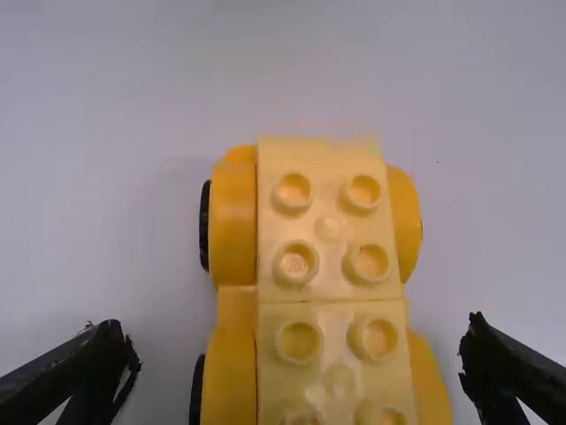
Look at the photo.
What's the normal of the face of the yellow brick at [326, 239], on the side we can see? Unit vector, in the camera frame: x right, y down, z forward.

x=0.08, y=-0.33, z=-0.94

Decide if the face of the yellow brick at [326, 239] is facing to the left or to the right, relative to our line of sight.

Right

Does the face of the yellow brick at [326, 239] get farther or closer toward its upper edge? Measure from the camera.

Farther

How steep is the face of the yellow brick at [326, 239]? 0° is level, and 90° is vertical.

1°

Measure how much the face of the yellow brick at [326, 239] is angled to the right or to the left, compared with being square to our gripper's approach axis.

Right by 9°

